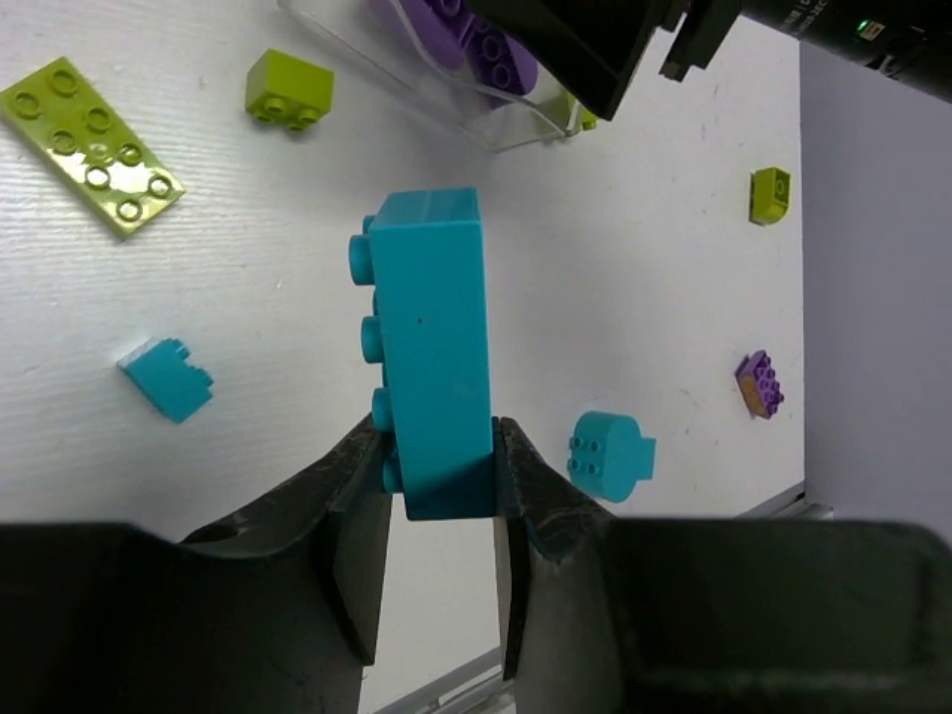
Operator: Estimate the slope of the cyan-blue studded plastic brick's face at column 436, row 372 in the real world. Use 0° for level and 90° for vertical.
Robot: 40 deg
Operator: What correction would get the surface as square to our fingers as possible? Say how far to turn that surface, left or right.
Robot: turn it left by 3 deg
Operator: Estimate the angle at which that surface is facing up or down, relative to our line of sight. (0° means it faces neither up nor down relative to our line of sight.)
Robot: down by 27 deg
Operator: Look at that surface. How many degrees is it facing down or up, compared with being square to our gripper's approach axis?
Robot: up by 24 deg
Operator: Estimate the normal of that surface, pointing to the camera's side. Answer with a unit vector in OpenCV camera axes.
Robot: x=0.05, y=0.44, z=-0.90
